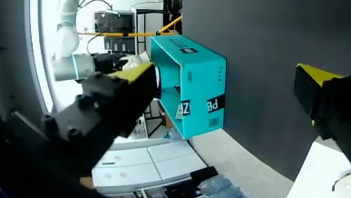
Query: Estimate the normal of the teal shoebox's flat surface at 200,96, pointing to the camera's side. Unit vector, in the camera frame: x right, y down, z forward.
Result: [0.35, 0.46, -0.82]
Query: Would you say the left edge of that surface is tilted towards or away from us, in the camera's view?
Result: Towards us.
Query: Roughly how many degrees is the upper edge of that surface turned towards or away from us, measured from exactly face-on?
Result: 29° towards us.
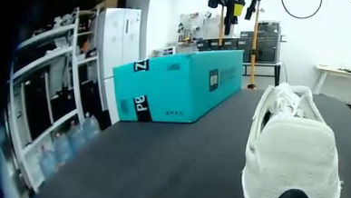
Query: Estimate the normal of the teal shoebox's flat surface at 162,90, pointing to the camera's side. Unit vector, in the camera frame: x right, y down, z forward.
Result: [-0.54, 0.27, -0.80]
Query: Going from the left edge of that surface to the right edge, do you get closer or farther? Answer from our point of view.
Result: Closer.
